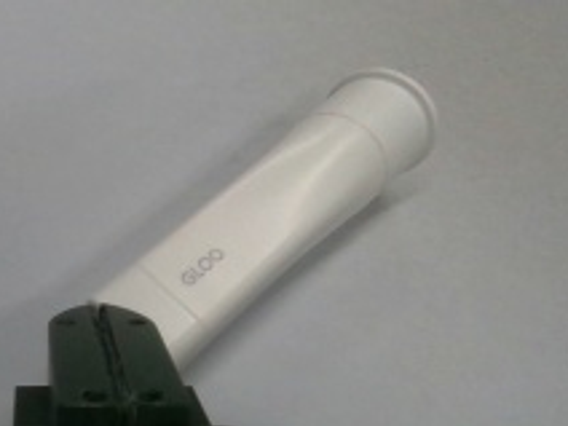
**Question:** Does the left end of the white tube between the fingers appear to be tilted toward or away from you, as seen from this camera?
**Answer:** toward me

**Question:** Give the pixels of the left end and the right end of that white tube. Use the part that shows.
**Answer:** (129, 341) and (419, 89)

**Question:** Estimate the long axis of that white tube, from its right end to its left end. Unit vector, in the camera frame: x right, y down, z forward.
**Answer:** [-0.63, 0.58, -0.51]

